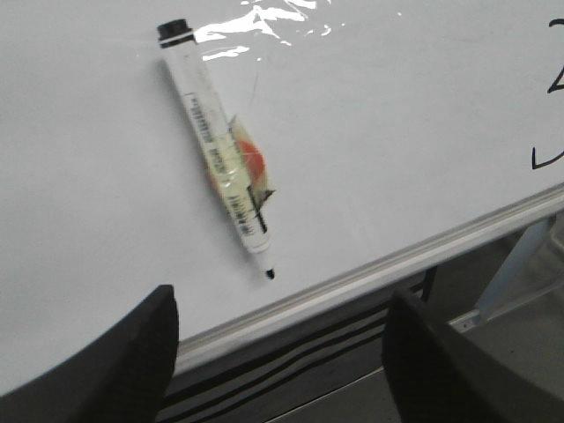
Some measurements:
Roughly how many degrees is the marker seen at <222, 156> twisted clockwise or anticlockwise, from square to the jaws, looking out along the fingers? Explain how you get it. Ends: lower <270, 279>; upper <169, 22>
Axis, upper to lower (right, down, forward): (0.29, 0.83, 0.47)
Fingers: (-0.01, -0.39, 0.92)
Result: anticlockwise by 19 deg
